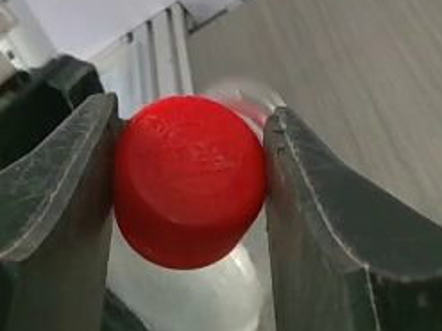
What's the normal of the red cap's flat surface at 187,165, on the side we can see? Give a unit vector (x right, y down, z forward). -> (0.13, -0.35, -0.93)
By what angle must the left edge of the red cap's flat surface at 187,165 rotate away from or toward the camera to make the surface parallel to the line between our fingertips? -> turn it 6 degrees away from the camera
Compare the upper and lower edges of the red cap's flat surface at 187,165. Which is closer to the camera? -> the lower edge
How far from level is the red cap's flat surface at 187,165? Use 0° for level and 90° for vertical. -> 45 degrees
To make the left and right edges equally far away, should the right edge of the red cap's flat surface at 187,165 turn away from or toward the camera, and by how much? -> turn it 5 degrees toward the camera
